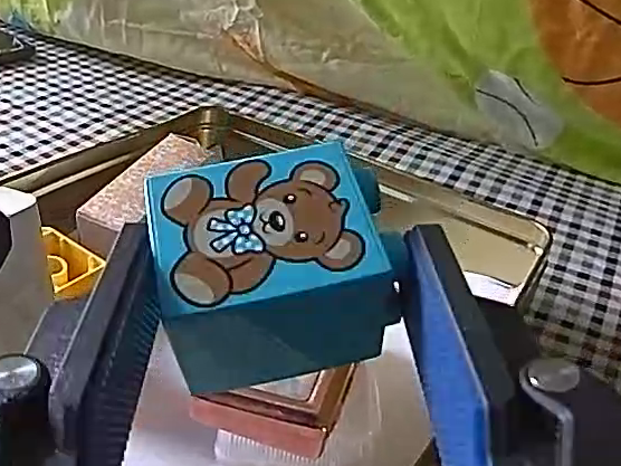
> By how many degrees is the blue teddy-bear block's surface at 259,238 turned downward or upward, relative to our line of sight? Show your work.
Normal (right, down, forward): x=-0.02, y=-0.59, z=-0.81
Result: 36° up
